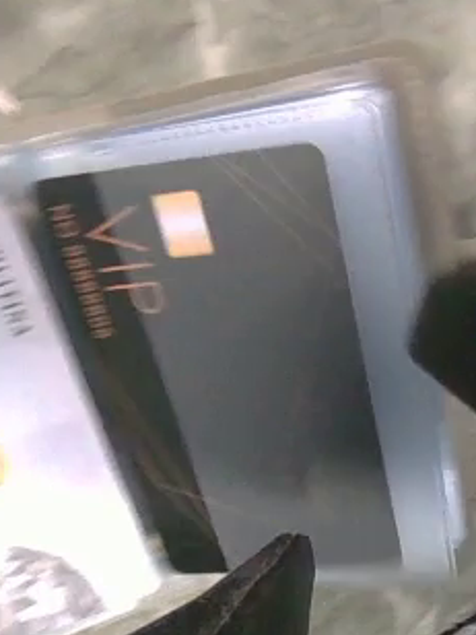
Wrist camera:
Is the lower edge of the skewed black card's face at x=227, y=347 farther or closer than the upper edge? Farther
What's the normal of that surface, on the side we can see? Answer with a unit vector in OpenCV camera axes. x=0.03, y=0.30, z=-0.95
